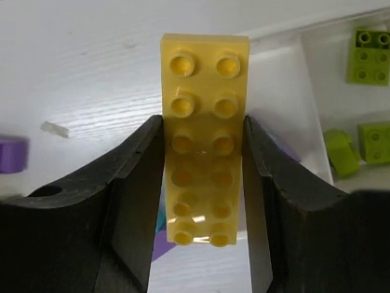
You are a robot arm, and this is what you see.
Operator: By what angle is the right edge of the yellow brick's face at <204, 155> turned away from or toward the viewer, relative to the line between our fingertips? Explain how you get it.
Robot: Normal (right, down, forward): [-0.05, 0.50, -0.86]
Line between the fingertips: [1.00, 0.01, -0.07]
Result: 1 deg away.
